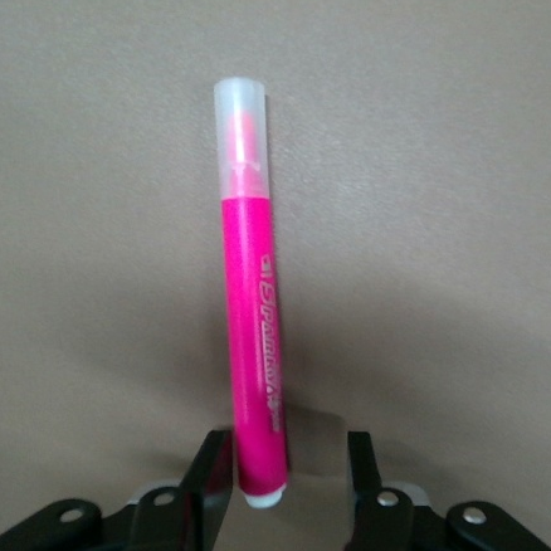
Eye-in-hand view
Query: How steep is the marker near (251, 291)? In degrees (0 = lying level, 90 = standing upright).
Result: 1 degree
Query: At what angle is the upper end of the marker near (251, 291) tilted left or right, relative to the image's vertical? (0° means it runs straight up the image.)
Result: left by 4 degrees
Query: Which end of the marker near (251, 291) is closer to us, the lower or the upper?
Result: upper
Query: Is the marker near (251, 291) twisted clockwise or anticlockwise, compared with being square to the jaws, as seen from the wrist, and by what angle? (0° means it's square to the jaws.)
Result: anticlockwise by 2 degrees
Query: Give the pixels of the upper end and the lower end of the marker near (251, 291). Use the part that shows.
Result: (237, 78) and (267, 507)
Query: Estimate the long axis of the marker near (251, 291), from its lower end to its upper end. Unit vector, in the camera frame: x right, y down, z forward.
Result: [-0.06, -0.99, -0.09]
